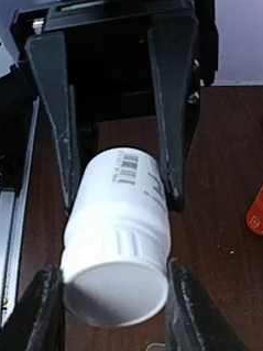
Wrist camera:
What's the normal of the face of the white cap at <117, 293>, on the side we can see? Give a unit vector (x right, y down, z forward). x=0.08, y=0.47, z=-0.88
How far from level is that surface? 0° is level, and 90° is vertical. 65°
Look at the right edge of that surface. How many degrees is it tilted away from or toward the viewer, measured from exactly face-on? away by 4°
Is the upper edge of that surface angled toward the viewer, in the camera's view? yep
